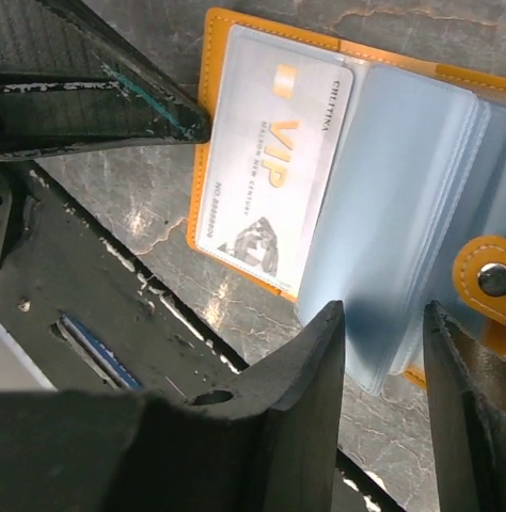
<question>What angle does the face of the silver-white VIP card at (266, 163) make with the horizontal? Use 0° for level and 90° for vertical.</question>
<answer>4 deg.</answer>
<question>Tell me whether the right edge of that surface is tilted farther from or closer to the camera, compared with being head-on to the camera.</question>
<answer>Closer.</answer>
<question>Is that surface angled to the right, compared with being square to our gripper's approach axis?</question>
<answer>No.</answer>
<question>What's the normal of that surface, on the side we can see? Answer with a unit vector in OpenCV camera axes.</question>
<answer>x=-0.63, y=0.20, z=-0.75</answer>
